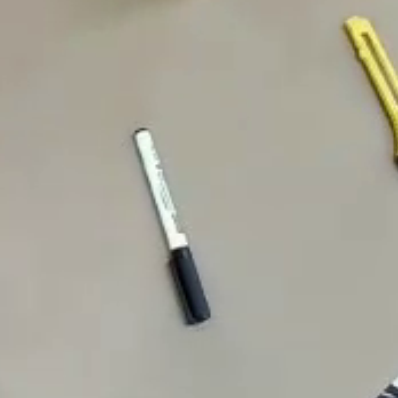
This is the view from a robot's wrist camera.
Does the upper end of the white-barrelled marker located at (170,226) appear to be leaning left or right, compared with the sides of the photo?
left
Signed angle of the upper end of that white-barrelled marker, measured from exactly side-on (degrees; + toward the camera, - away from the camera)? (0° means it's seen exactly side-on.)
-17
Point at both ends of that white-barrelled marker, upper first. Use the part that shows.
(140,129) and (201,324)
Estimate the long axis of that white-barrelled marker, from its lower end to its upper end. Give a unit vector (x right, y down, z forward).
x=-0.30, y=-0.90, z=0.31
